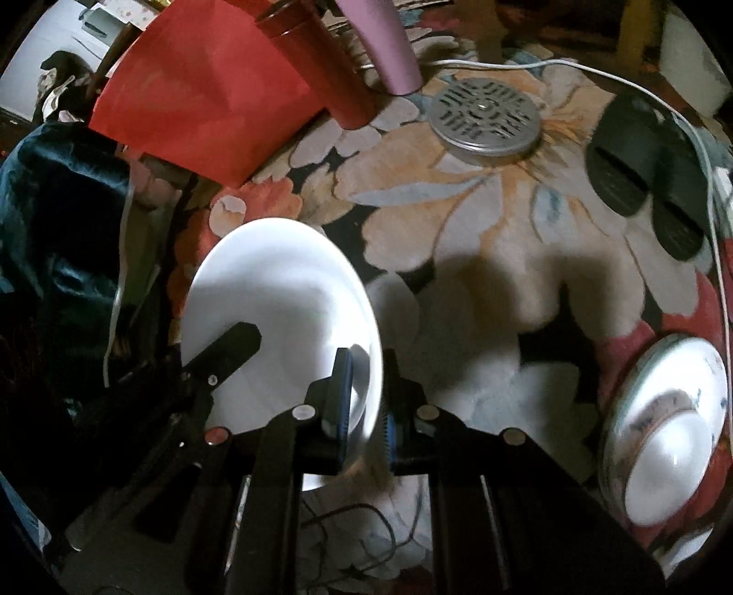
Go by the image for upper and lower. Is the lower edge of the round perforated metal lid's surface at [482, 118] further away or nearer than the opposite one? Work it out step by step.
Normal (right, down, forward): (-0.37, -0.17, -0.91)
Result: Nearer.
